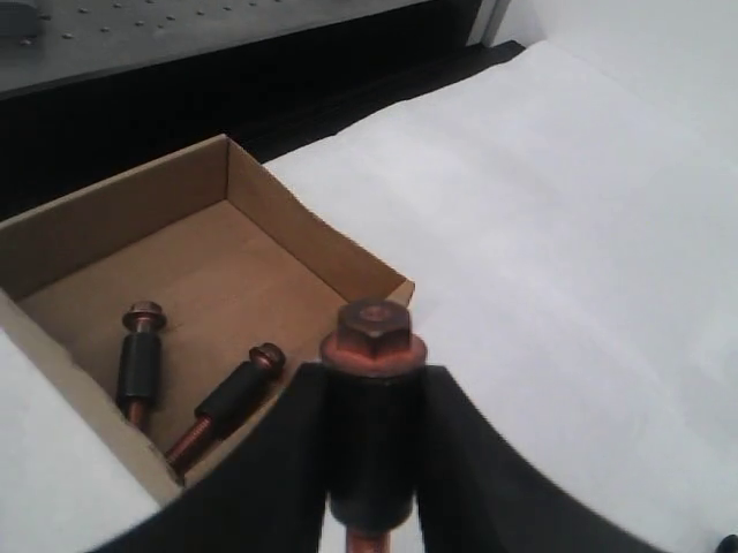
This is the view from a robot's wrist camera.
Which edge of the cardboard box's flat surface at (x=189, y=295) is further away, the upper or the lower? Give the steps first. Normal (right, down, forward): x=0.27, y=-0.62, z=-0.74
Result: the upper edge
